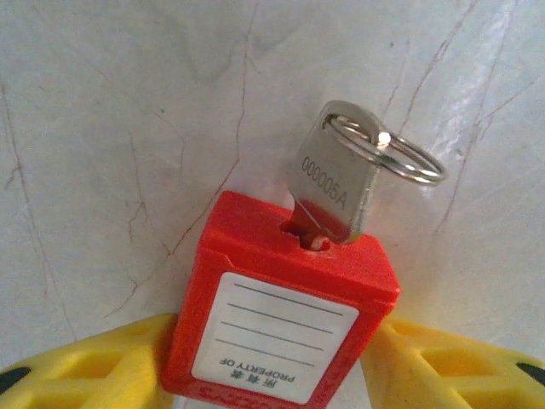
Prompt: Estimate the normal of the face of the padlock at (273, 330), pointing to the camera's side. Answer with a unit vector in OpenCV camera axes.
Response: (-0.03, 0.43, -0.90)

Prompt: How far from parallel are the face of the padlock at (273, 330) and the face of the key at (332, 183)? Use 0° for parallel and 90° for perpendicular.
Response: 58°

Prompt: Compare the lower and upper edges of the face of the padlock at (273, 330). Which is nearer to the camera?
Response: the upper edge

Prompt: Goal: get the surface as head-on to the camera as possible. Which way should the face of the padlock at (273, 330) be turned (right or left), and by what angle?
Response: turn it 2° right

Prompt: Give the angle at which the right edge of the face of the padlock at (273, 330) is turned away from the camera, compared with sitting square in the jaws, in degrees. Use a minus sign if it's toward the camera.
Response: -2

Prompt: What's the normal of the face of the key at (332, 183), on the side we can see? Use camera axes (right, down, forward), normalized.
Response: (-0.80, -0.07, -0.60)

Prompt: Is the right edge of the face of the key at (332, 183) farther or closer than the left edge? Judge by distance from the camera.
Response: closer

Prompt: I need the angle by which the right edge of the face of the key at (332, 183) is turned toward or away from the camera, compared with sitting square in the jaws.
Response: 54° toward the camera

